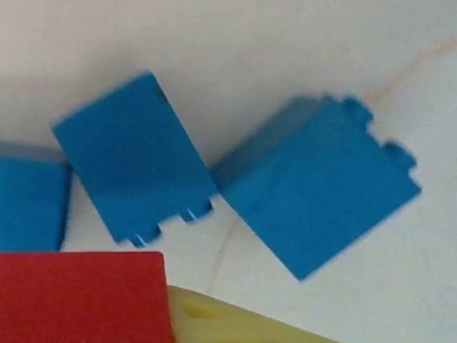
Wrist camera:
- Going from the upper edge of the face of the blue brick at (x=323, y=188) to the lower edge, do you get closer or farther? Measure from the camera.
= farther
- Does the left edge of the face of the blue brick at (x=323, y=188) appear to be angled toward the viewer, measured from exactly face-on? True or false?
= true
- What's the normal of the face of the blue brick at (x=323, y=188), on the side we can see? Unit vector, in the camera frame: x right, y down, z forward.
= [0.19, 0.17, -0.97]
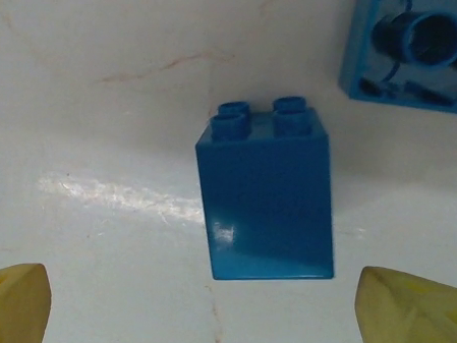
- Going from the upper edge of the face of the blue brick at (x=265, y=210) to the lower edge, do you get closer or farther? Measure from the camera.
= farther
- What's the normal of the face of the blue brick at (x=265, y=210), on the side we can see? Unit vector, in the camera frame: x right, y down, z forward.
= [-0.12, 0.35, -0.93]
